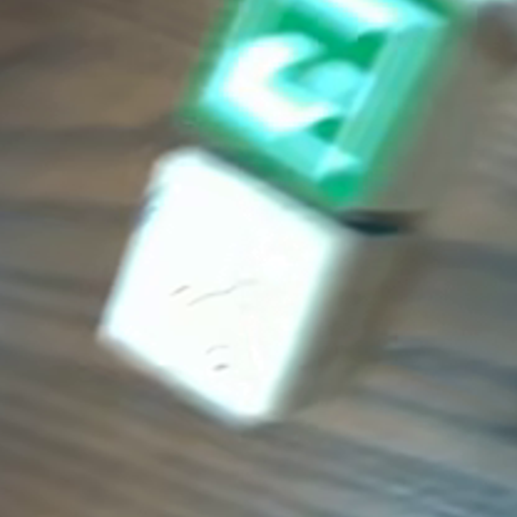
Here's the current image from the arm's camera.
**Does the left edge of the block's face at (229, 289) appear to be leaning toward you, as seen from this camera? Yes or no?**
No.

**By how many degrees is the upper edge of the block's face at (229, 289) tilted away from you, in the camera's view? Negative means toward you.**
-6

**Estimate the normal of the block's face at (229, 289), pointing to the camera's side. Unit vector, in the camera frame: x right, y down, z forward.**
(-0.44, 0.05, -0.90)

